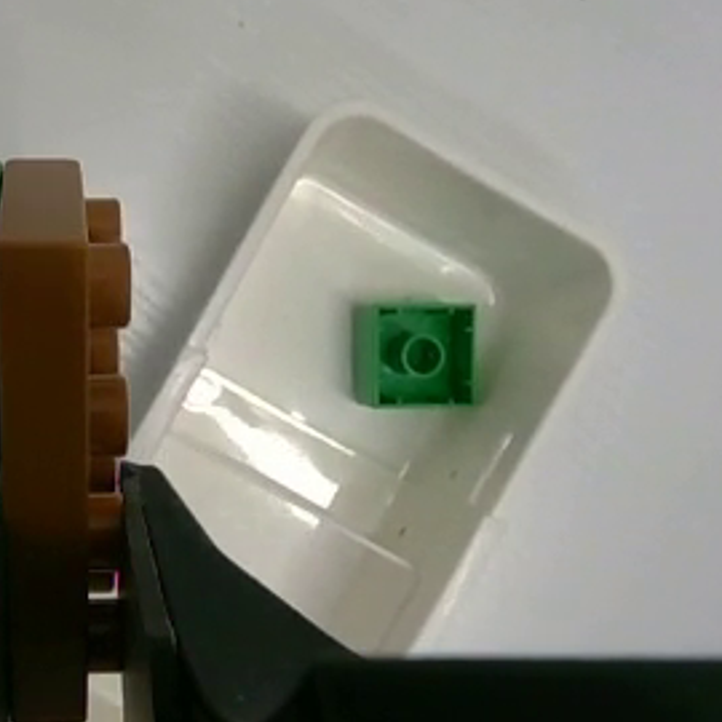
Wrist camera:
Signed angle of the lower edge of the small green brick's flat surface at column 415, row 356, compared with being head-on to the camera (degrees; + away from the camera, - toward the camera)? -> -2
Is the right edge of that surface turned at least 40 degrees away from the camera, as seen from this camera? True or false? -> false
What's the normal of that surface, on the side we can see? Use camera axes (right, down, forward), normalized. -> x=0.26, y=-0.03, z=-0.97
